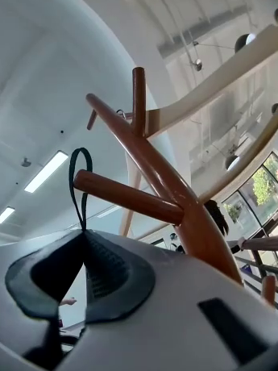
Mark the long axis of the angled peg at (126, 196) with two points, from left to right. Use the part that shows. (75, 176) and (183, 217)
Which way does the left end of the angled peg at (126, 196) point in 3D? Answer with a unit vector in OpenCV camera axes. [-0.88, -0.35, -0.32]
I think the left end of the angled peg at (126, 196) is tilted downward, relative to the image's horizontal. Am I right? nope
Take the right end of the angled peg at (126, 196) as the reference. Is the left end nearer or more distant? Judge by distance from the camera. nearer
